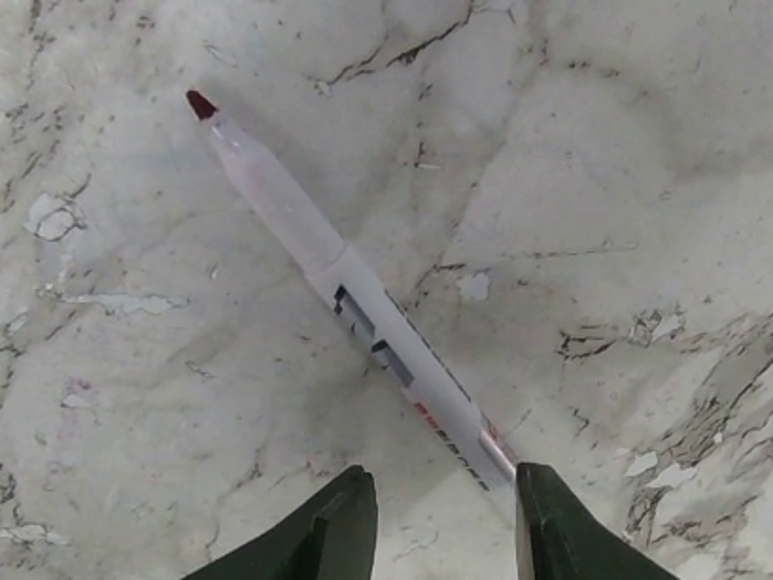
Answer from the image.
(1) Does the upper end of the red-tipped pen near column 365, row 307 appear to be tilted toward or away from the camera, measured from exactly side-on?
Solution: toward
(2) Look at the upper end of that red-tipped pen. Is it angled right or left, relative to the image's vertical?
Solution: left
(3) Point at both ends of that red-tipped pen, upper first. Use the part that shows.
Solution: column 188, row 92 and column 524, row 500
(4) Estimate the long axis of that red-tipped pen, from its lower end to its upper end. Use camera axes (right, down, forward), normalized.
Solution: (-0.59, -0.75, -0.30)
